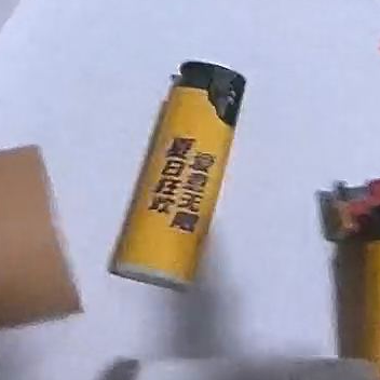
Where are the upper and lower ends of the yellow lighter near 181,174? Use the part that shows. 211,62 and 150,285
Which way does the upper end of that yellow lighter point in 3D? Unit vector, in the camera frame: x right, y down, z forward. [0.22, -0.89, 0.39]
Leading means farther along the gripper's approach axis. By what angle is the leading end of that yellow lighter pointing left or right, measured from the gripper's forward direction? 16° right
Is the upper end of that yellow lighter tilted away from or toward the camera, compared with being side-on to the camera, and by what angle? 25° away from the camera
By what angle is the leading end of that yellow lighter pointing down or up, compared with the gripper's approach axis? 24° up
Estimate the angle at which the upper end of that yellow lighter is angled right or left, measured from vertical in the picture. 15° right
